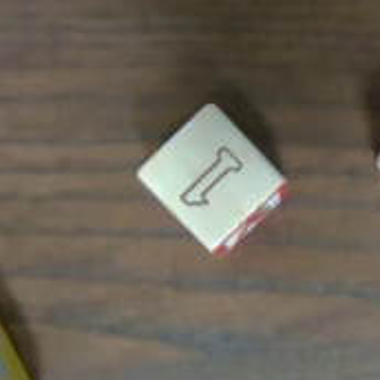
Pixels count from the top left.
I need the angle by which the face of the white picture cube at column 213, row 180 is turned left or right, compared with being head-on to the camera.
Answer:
left by 7 deg
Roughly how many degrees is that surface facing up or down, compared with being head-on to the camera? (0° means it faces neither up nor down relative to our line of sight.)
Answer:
up by 8 deg
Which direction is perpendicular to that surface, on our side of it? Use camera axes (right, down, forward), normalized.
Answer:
(-0.16, -0.12, -0.98)
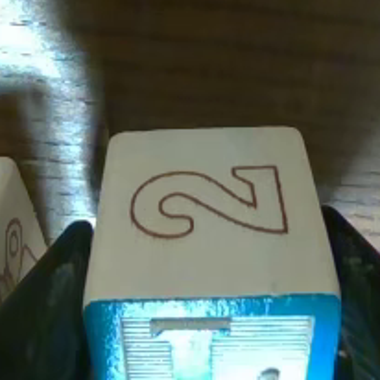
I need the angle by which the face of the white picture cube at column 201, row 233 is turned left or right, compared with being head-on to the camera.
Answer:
left by 2 deg
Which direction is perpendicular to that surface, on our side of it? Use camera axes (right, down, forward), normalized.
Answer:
(-0.04, -0.68, -0.73)
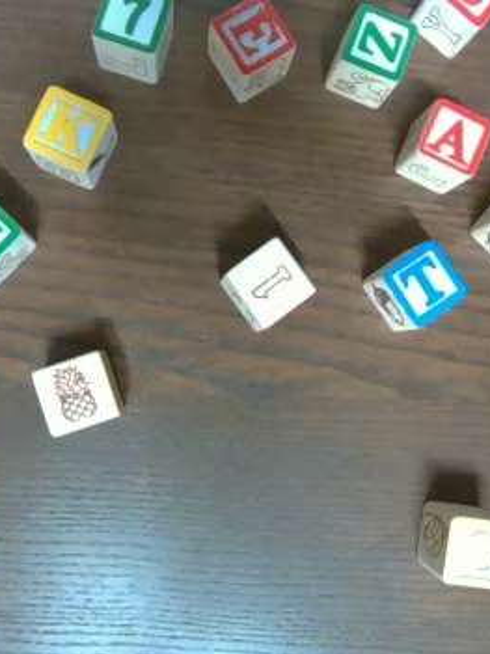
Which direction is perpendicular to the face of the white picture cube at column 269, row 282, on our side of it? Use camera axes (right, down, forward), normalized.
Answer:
(0.09, -0.04, -1.00)
